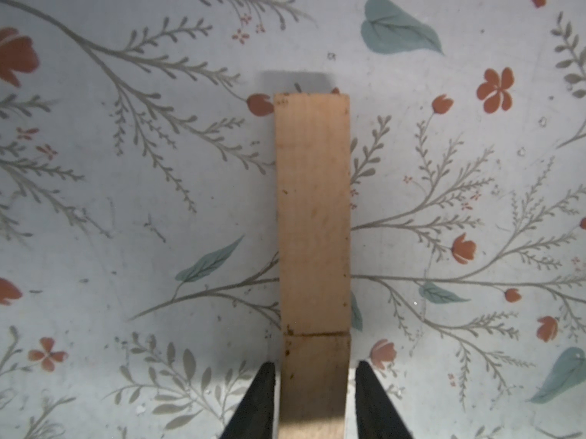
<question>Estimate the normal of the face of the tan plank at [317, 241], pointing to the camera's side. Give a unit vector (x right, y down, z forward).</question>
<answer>x=0.01, y=0.10, z=-1.00</answer>
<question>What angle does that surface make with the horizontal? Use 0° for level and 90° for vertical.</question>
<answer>1 deg.</answer>
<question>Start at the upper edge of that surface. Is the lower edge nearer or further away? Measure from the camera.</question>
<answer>Further away.</answer>
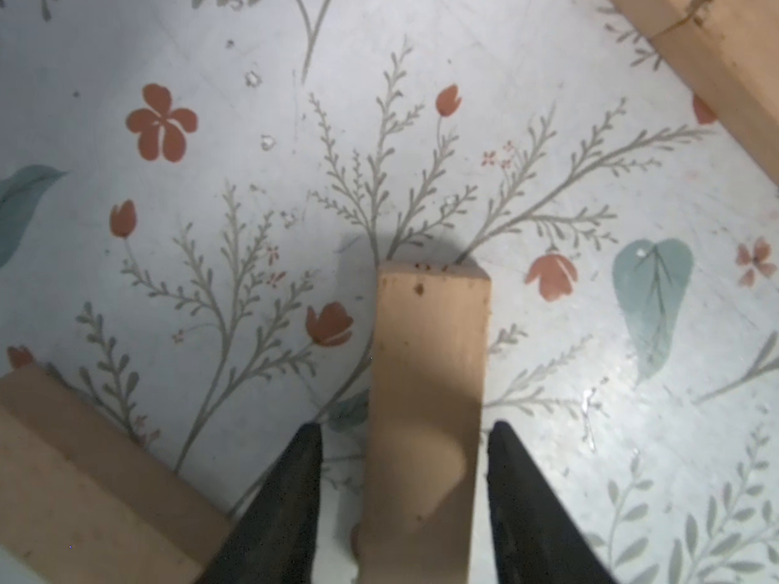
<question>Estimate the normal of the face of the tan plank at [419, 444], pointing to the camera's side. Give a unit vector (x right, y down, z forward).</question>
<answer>x=-0.04, y=0.24, z=-0.97</answer>
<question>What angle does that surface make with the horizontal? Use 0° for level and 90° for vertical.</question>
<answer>1 deg.</answer>
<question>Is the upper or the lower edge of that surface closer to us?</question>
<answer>Upper.</answer>
